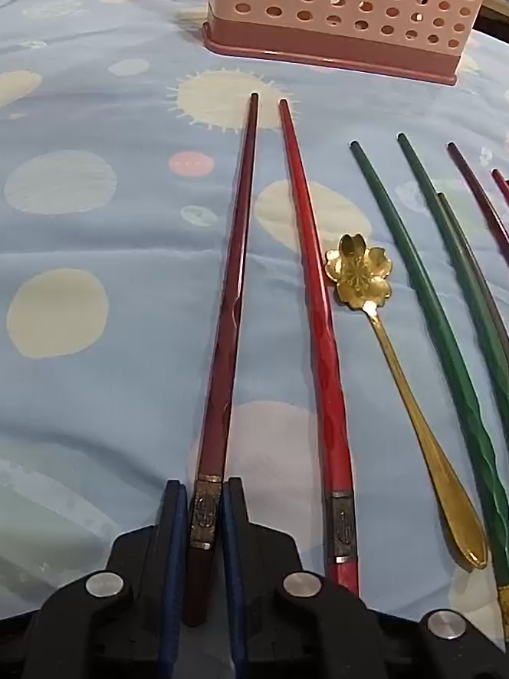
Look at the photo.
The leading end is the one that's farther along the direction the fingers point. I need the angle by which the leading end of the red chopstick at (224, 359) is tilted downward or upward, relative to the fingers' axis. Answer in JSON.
{"direction": "up", "degrees": 46}
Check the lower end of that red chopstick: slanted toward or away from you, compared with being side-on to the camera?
Toward.
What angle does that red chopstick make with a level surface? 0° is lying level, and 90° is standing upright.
1 degree.
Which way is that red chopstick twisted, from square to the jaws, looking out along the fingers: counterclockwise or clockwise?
CW.
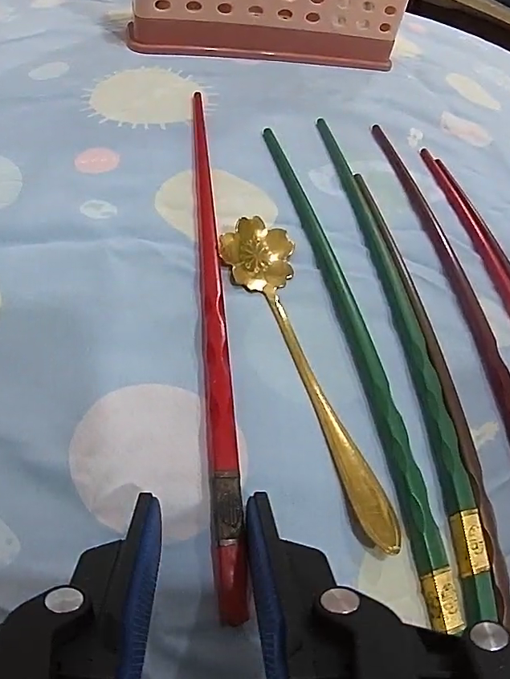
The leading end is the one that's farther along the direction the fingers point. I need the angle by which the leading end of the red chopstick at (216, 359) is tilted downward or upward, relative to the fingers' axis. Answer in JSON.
{"direction": "up", "degrees": 45}
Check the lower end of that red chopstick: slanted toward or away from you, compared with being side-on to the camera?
Toward.
